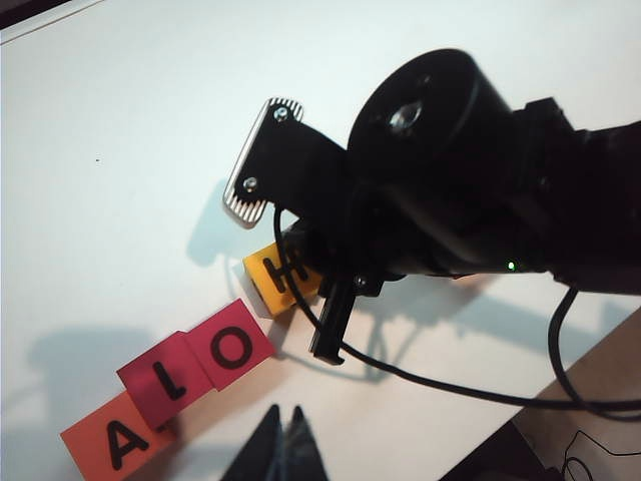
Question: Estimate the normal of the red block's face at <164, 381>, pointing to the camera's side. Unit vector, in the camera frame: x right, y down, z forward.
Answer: (0.11, -0.26, -0.96)

